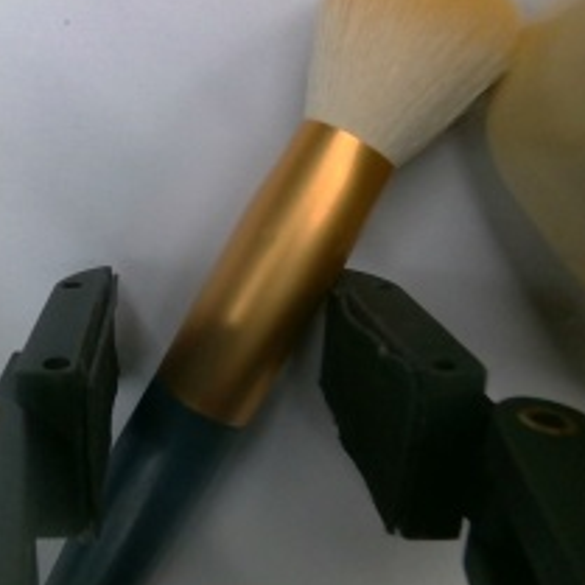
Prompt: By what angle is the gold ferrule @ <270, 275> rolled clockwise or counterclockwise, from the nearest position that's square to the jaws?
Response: clockwise by 29°

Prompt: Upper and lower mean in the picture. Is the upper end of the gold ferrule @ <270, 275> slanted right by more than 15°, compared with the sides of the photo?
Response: yes

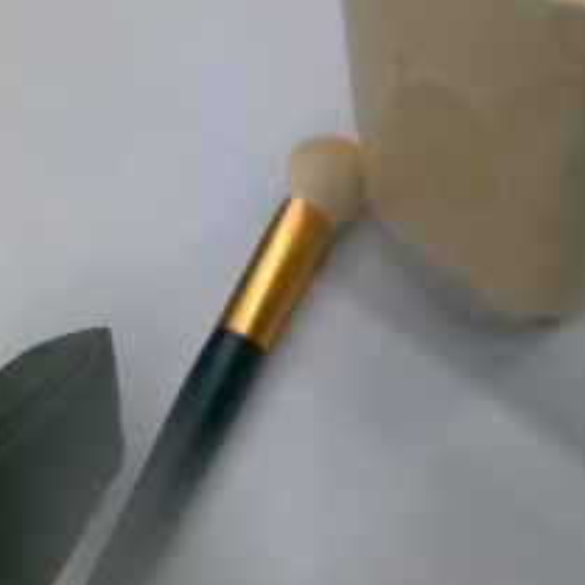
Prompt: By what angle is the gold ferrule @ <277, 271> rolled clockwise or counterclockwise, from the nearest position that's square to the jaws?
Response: clockwise by 29°

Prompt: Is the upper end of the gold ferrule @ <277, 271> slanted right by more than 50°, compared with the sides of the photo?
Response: no

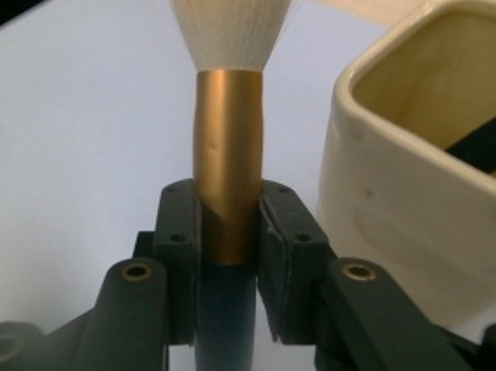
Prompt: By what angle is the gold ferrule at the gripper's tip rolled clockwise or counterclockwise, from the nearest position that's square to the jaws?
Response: 0°

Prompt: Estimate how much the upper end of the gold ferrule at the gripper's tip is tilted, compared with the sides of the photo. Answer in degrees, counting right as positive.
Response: 2

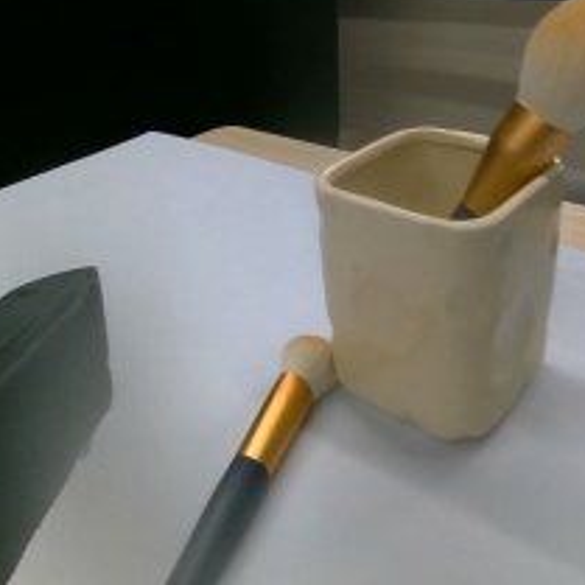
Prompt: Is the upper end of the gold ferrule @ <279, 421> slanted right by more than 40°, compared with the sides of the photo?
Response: no

